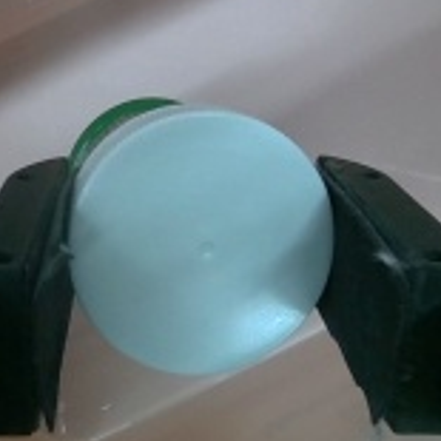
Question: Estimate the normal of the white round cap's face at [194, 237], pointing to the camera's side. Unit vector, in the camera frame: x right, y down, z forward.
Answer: [0.22, 0.17, -0.96]

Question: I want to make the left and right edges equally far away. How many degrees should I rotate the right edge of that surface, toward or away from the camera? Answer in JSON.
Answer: {"turn": "toward", "degrees": 10}

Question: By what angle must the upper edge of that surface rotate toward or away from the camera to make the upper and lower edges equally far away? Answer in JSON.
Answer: {"turn": "away", "degrees": 11}

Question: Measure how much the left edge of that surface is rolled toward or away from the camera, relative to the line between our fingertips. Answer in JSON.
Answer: {"direction": "toward", "degrees": 5}

